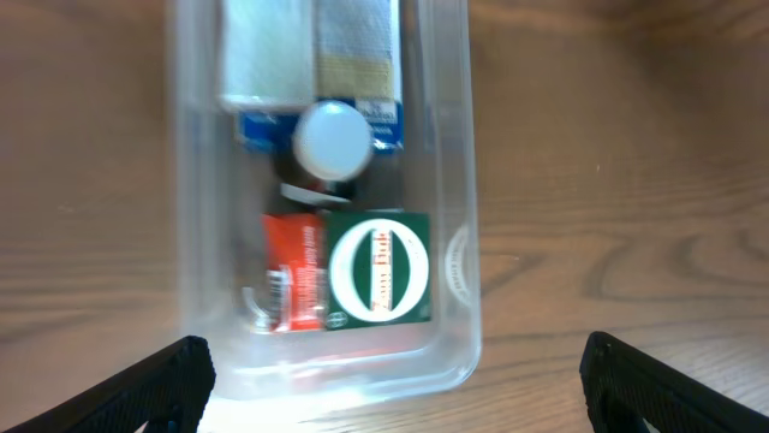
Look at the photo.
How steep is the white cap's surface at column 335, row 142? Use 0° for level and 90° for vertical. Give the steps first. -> Normal (right, down, forward): [0.24, 0.02, -0.97]
Up: [0.23, -0.04, -0.97]
Result: 4 degrees.
